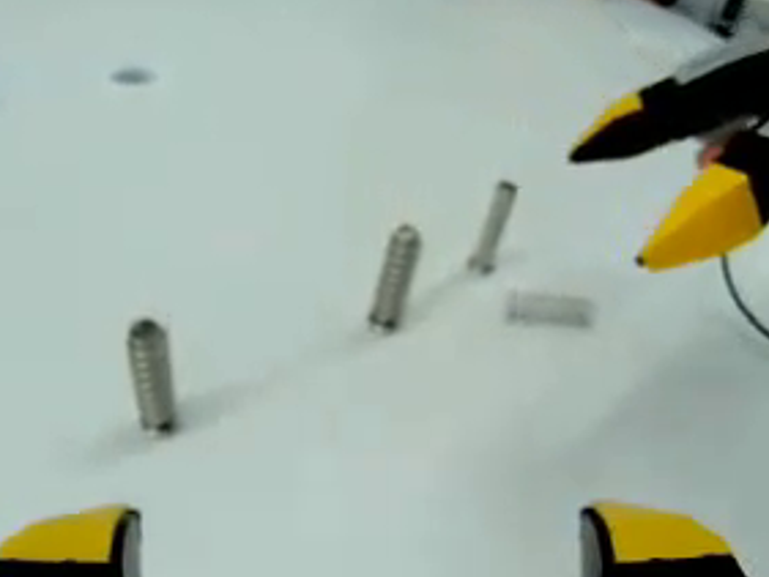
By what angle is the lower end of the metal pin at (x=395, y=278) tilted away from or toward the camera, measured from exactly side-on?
38 degrees away from the camera
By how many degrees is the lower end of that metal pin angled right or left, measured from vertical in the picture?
16 degrees left
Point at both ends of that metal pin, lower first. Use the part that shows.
(x=380, y=331) and (x=410, y=225)
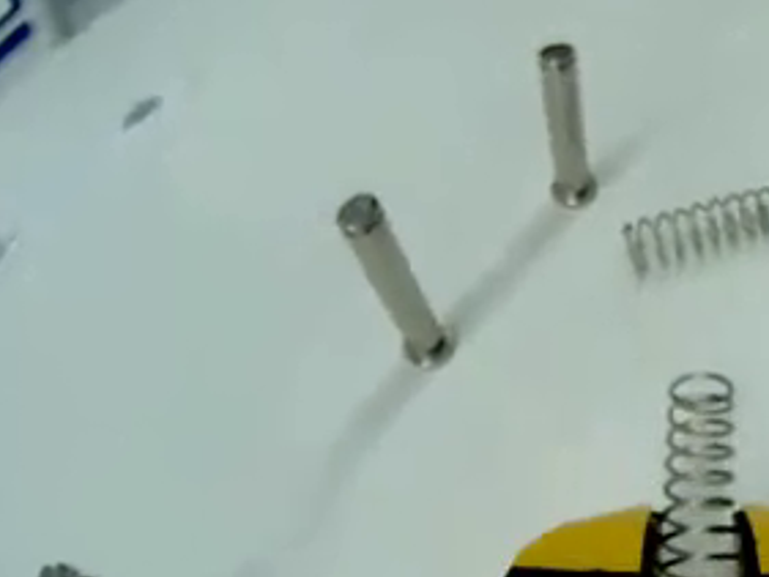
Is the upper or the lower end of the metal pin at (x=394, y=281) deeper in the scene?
the lower end
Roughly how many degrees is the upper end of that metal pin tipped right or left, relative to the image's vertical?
28 degrees left
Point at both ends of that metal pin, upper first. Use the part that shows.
(x=352, y=198) and (x=440, y=362)
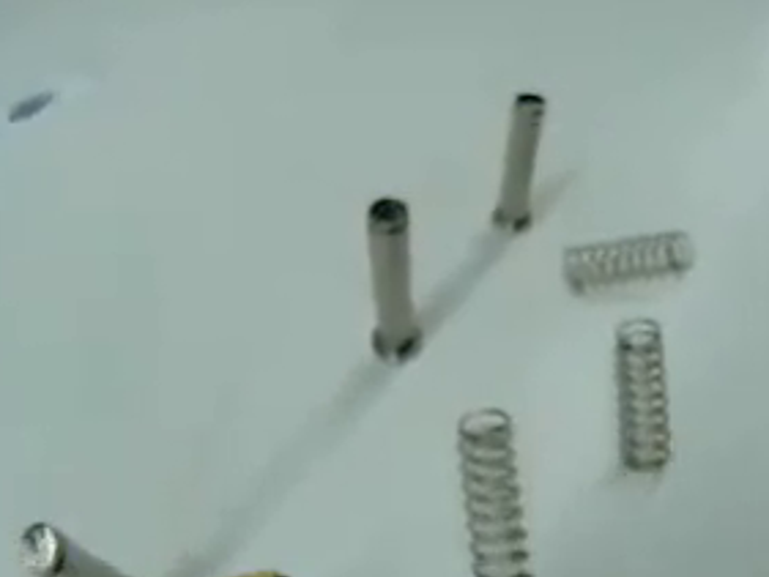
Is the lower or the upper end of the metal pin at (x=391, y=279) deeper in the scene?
the lower end
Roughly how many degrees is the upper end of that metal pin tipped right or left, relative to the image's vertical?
5 degrees left
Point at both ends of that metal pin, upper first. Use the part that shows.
(x=385, y=198) and (x=399, y=360)
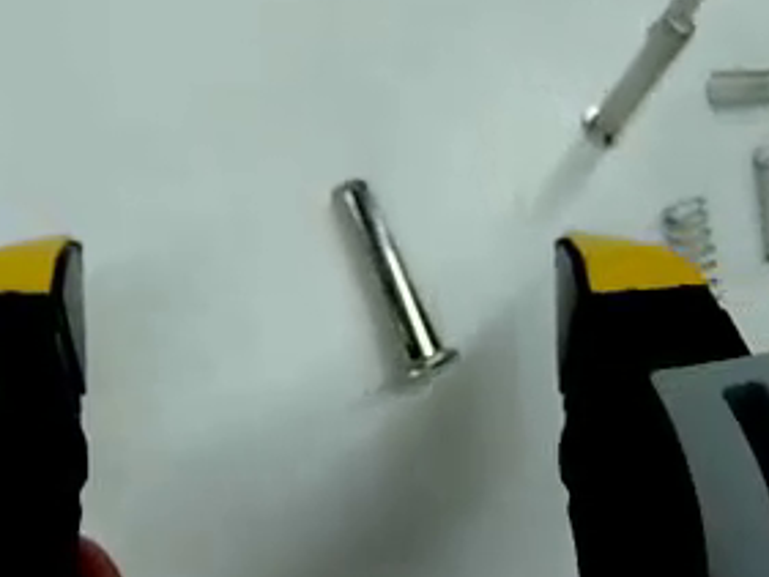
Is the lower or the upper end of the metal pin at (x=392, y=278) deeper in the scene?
the upper end
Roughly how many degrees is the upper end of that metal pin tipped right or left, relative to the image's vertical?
23 degrees left
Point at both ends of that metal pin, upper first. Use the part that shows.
(x=351, y=179) and (x=434, y=375)
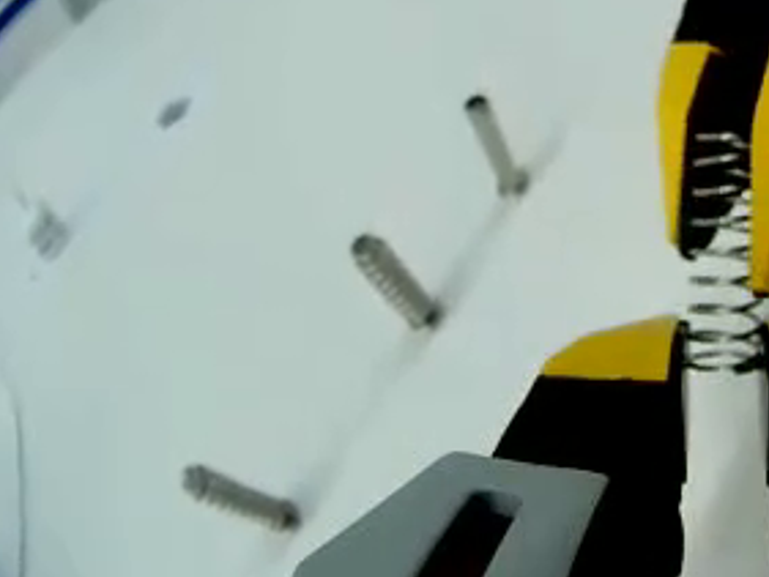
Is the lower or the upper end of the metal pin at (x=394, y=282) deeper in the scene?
the lower end
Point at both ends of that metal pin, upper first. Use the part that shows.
(x=357, y=238) and (x=433, y=324)
